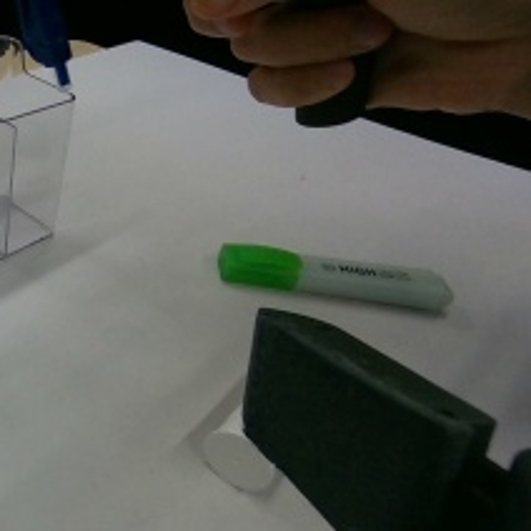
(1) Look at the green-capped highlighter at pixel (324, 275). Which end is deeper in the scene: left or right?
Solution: the right end
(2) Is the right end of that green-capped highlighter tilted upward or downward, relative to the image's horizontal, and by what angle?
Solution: 8° downward
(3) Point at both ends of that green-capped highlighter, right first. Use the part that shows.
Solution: (453, 292) and (217, 261)
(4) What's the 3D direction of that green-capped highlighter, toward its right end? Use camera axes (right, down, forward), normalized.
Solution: [0.94, 0.15, 0.32]
